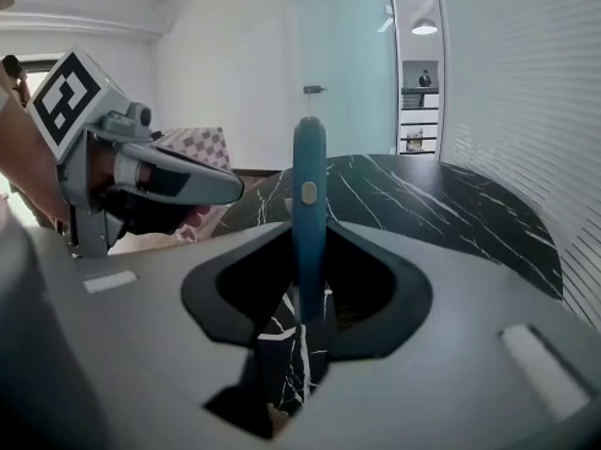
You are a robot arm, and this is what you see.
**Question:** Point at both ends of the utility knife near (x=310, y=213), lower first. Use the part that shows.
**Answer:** (x=310, y=323) and (x=310, y=117)

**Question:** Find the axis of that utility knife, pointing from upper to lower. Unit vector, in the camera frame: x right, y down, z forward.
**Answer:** (0.01, 0.94, 0.34)

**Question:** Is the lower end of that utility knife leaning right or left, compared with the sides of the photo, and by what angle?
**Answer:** 0 degrees.

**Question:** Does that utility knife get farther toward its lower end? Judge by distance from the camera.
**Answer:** Yes.

